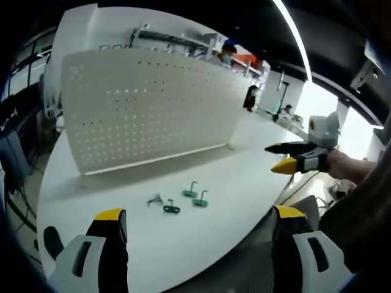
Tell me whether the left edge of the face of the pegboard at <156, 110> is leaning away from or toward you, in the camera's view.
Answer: toward
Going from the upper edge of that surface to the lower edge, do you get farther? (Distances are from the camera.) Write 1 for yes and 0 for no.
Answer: 1
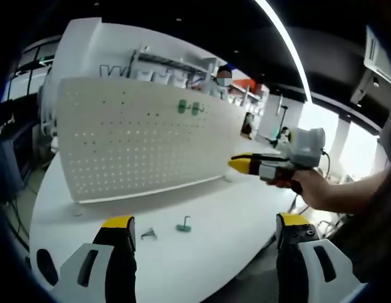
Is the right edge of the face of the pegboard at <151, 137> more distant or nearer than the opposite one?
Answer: more distant
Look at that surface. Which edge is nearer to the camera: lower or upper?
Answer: upper
